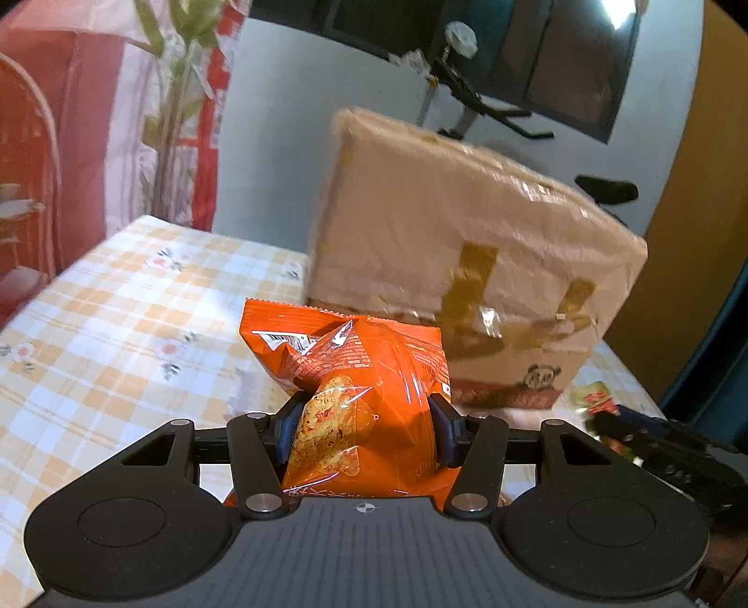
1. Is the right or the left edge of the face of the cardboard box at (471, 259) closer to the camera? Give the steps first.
Normal (right, down, forward): (0.09, 0.54, -0.84)
Result: left
